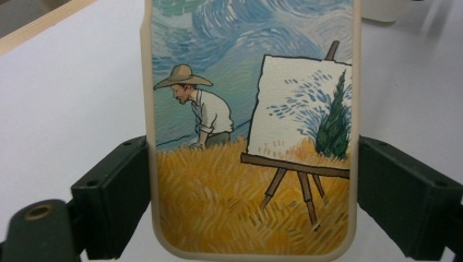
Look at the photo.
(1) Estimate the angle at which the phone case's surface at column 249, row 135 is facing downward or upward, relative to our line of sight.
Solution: 3 degrees down
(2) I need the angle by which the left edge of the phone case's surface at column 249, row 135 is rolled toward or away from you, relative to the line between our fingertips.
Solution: 2 degrees away
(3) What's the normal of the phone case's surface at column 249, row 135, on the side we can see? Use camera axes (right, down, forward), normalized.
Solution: [-0.03, 0.04, -1.00]
